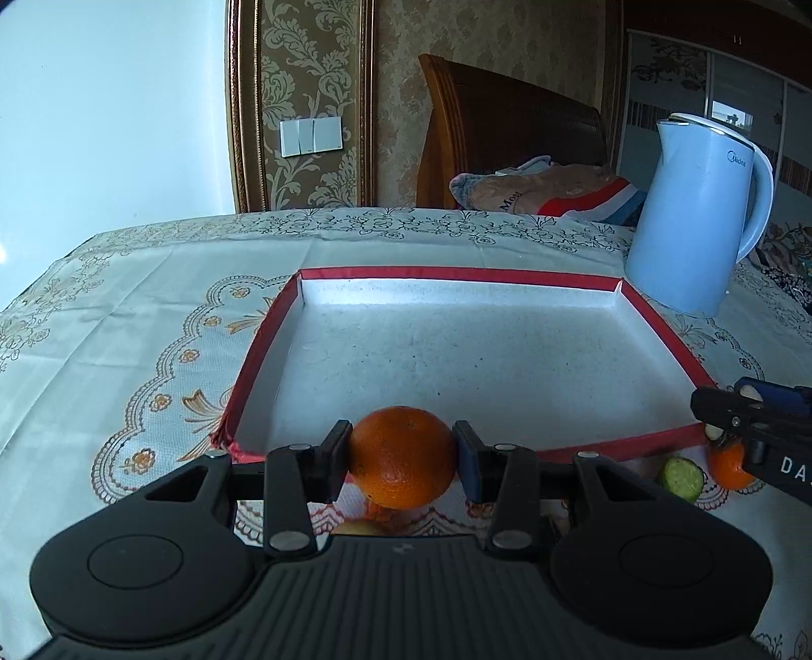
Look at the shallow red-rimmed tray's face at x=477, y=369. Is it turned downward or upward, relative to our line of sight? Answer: Up
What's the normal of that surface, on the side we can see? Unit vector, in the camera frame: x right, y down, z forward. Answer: x=0.03, y=-0.81, z=-0.59
